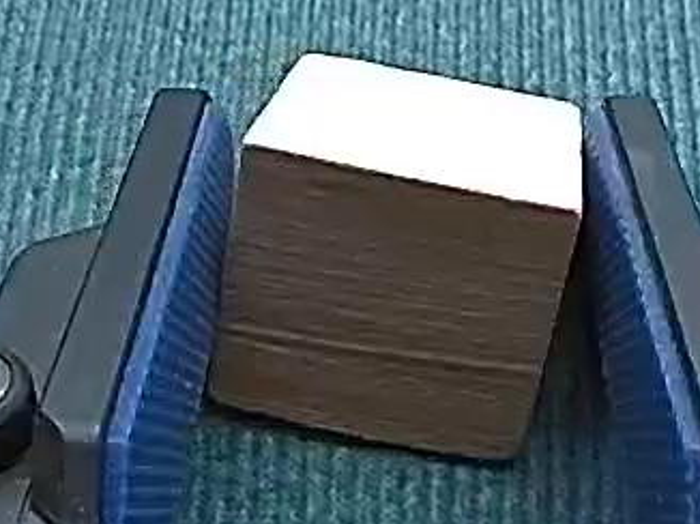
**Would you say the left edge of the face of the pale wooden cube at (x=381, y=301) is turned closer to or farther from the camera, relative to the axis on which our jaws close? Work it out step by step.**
Normal (right, down, forward): (-0.18, 0.49, -0.85)
Line between the fingertips: (1.00, 0.01, -0.02)
Result: farther

